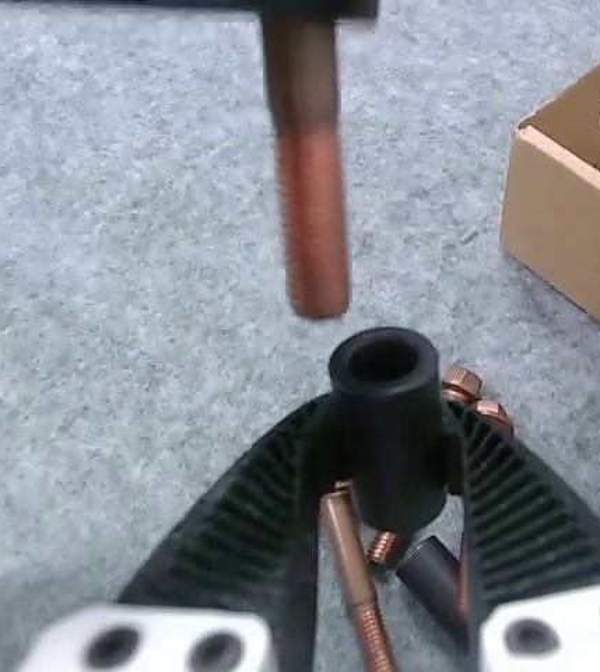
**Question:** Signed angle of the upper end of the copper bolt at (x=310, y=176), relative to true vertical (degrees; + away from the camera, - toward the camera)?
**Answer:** 26

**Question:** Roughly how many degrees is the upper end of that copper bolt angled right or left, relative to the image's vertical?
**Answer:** 5° left

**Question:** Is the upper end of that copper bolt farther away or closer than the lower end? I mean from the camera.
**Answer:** Closer

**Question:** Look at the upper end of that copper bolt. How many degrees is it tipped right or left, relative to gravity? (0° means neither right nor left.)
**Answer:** 8° right

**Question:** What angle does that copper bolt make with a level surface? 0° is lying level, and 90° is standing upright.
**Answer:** 63°

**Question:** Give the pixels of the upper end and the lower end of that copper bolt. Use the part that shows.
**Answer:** (x=295, y=16) and (x=323, y=317)

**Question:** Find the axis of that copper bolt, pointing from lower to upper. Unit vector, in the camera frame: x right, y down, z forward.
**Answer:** [-0.10, -0.84, -0.53]

